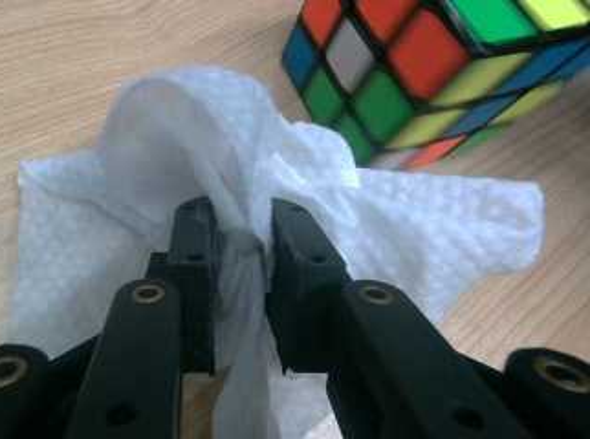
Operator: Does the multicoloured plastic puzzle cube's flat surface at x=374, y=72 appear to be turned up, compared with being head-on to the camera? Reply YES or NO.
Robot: NO
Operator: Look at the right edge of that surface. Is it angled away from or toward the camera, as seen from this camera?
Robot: Toward.
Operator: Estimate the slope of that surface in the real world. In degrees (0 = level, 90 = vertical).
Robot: 90 deg.
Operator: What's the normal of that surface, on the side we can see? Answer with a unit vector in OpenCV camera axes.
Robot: [-0.80, 0.36, -0.49]
